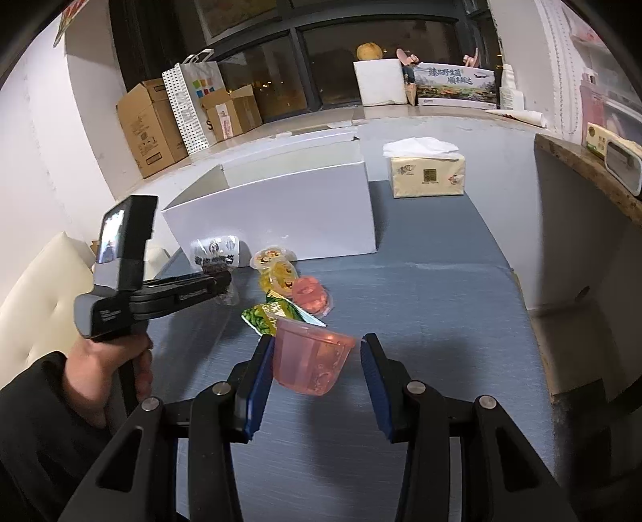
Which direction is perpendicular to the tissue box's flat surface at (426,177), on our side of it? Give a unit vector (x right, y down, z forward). [-0.12, 0.66, -0.74]
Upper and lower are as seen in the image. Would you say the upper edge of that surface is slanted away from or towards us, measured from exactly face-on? Towards
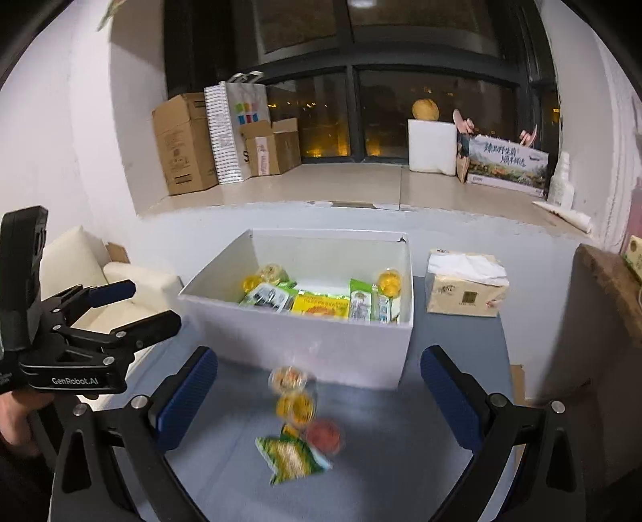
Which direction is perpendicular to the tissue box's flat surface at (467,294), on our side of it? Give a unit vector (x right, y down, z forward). [-0.28, 0.52, -0.81]
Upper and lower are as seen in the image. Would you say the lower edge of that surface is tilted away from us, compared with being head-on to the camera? Yes
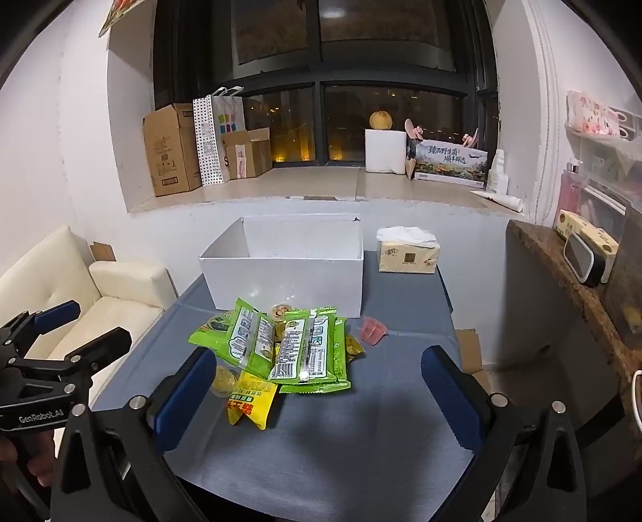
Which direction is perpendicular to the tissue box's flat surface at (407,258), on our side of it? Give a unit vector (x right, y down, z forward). [-0.14, 0.53, -0.84]
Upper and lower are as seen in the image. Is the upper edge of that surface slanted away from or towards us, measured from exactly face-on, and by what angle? Towards by 32°
